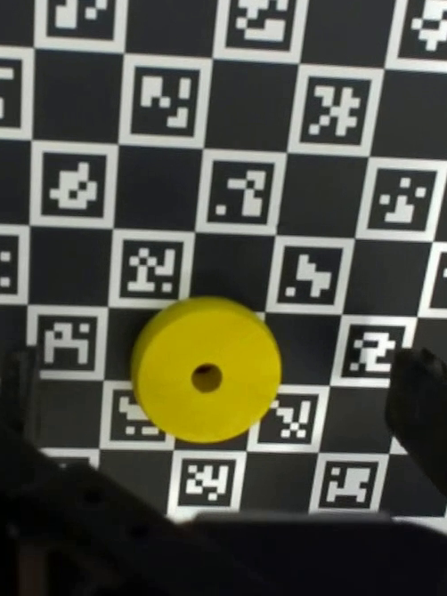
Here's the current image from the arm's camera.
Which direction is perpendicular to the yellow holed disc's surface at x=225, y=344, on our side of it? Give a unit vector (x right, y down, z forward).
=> [0.24, 0.31, -0.92]
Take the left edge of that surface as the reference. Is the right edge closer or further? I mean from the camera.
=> Further.
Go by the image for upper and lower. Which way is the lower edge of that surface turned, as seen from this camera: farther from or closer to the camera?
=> Farther from the camera.
